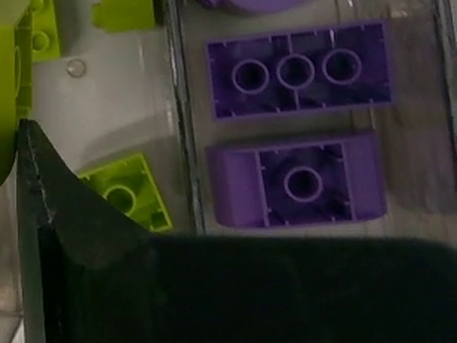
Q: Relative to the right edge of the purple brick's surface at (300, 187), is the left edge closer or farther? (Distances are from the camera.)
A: Closer.
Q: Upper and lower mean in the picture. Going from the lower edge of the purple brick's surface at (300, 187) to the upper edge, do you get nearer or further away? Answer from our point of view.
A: Nearer.
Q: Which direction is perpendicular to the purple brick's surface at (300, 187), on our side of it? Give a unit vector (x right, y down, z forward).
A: x=0.19, y=0.12, z=-0.97
